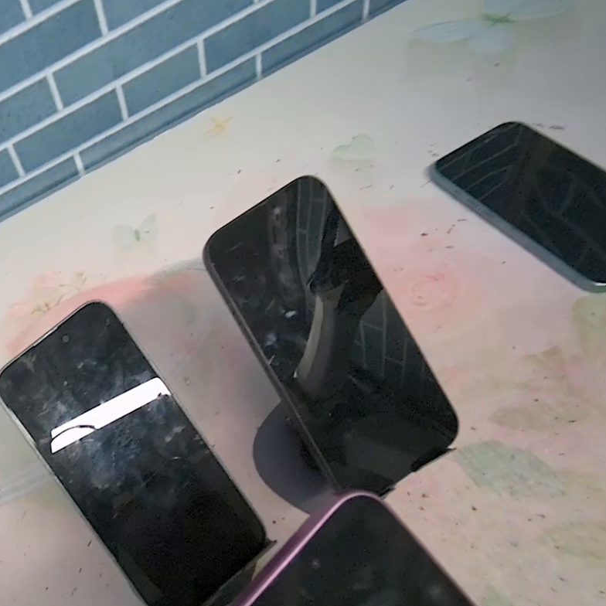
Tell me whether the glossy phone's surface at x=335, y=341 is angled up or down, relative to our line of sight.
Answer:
Up
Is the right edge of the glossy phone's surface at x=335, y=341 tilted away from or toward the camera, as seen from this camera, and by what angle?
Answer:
Away by 26 degrees
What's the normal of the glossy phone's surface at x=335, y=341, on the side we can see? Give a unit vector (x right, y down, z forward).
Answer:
(0.39, -0.20, -0.90)
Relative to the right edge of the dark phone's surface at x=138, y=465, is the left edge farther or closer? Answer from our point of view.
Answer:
Closer
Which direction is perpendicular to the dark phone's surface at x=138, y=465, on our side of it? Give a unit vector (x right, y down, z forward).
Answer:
(0.45, -0.21, -0.87)
